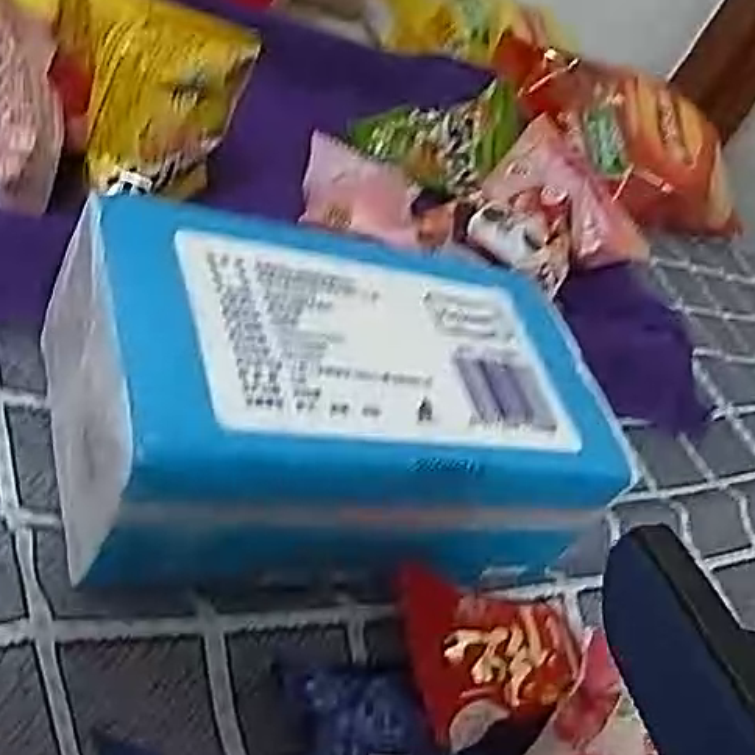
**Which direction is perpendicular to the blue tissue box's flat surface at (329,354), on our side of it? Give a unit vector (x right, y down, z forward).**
(0.48, -0.62, -0.62)

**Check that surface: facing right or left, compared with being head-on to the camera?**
right

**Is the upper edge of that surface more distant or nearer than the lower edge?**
more distant

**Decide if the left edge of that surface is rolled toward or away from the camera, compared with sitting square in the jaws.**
toward the camera

